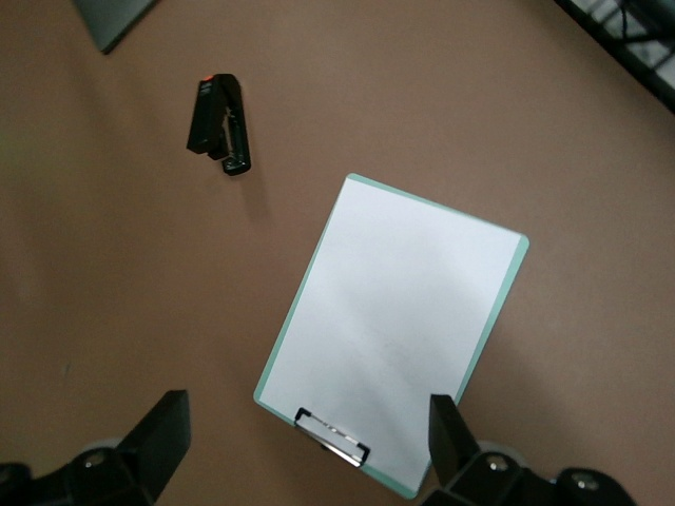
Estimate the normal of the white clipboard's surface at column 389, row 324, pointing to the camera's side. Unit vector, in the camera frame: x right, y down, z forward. [-0.34, -0.12, -0.93]
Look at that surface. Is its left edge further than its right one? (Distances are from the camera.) yep
